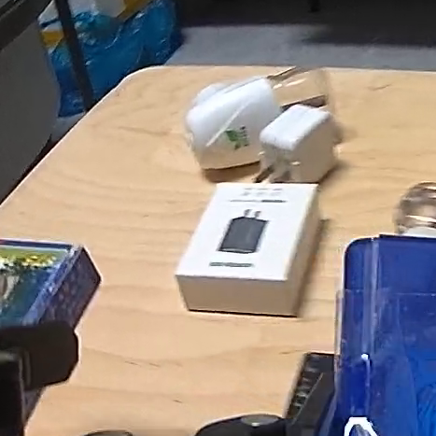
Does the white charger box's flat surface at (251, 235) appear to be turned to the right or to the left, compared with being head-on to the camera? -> Left.
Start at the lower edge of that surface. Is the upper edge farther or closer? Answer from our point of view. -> Farther.
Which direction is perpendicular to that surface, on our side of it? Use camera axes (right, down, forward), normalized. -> x=-0.23, y=-0.77, z=-0.60
